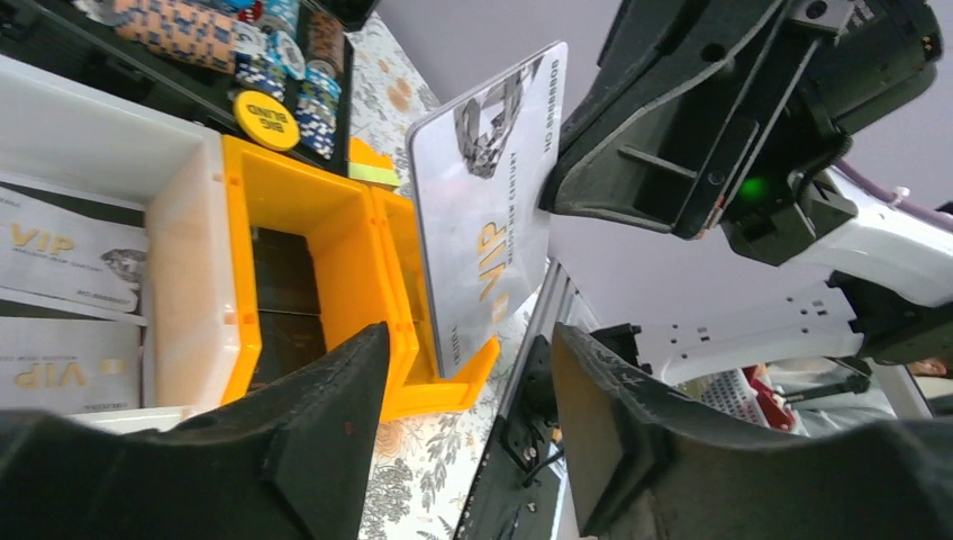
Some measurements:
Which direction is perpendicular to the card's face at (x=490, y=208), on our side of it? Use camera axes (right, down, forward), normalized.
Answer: x=0.77, y=0.44, z=-0.46
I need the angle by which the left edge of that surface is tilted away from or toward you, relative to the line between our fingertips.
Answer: Toward by 51°.
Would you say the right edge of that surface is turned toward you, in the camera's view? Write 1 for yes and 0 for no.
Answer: 0
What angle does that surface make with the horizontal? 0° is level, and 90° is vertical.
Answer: 50°.
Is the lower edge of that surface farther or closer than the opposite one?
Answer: Farther.
